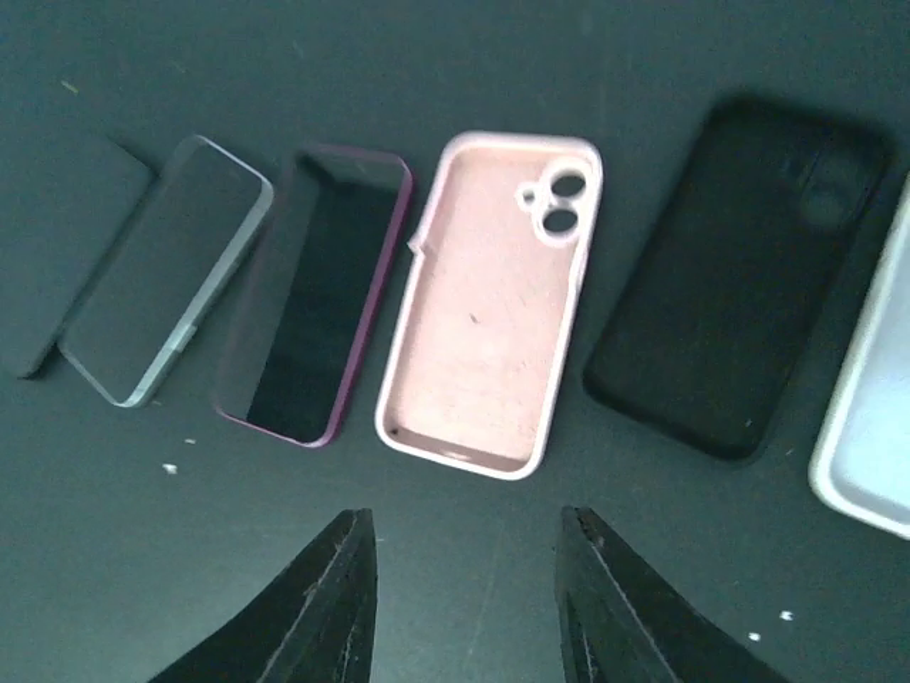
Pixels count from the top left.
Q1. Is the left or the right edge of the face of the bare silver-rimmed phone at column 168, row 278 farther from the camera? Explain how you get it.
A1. Normal (right, down, forward): (-0.28, -0.18, -0.94)
Result: The left edge.

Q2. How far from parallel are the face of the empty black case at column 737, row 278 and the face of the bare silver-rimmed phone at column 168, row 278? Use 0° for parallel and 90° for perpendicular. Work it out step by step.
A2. Normal (right, down, forward): (-0.25, -0.19, -0.95)
Other normal: (-0.28, -0.18, -0.94)
Result: 2°.

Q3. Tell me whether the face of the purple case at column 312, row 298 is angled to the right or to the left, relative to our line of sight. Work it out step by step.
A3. Normal (right, down, forward): (-0.27, -0.18, -0.95)
Result: To the left.

